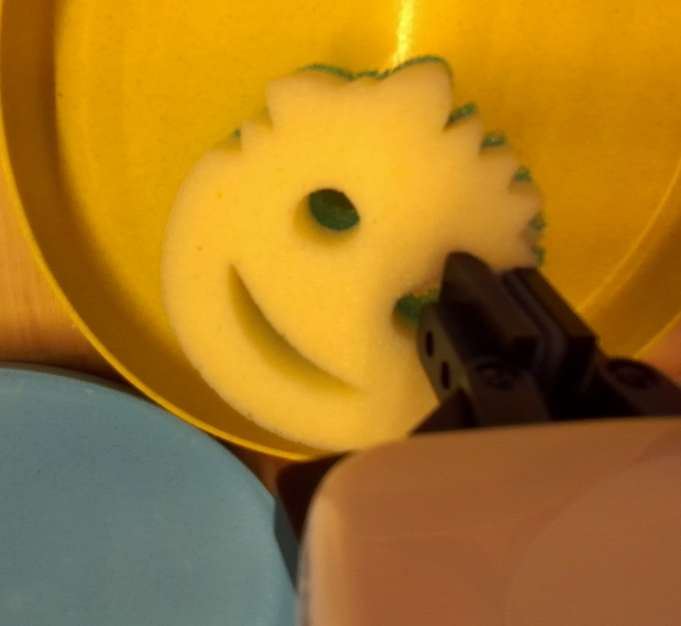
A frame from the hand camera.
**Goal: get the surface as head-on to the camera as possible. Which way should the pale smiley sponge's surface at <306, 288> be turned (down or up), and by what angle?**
turn it 16 deg up

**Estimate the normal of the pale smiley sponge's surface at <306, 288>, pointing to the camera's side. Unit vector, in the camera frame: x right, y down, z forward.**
x=0.02, y=0.32, z=-0.95

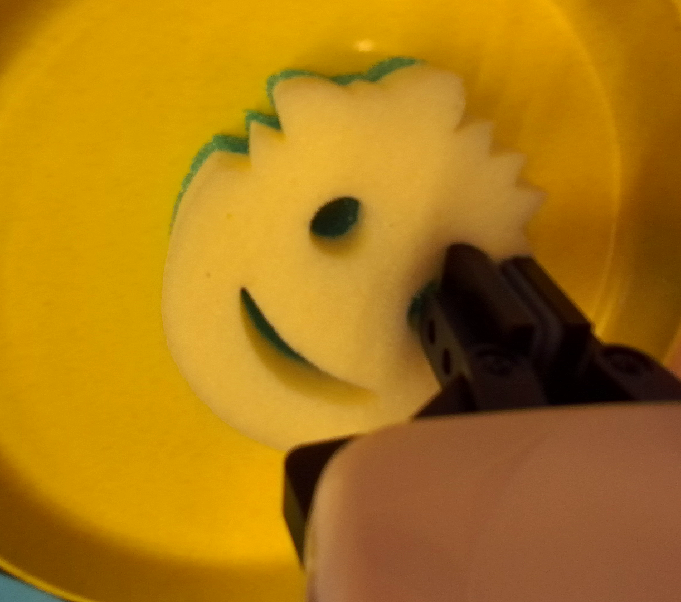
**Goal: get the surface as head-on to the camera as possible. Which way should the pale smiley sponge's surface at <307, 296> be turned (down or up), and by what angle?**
turn it 19 deg up

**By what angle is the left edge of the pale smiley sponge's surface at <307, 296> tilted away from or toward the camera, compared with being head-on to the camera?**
7 deg toward the camera

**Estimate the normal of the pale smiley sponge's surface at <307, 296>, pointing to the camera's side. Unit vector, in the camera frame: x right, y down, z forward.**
x=0.17, y=0.33, z=-0.93

